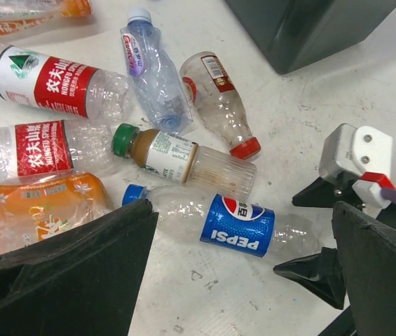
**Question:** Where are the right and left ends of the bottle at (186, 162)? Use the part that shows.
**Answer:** (252, 186) and (113, 137)

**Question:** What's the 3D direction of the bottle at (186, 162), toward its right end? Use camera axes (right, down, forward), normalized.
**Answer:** (0.94, 0.34, 0.00)

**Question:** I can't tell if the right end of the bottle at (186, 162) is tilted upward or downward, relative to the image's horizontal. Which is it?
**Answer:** Downward.

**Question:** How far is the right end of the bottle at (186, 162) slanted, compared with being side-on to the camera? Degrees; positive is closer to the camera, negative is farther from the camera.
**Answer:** 2

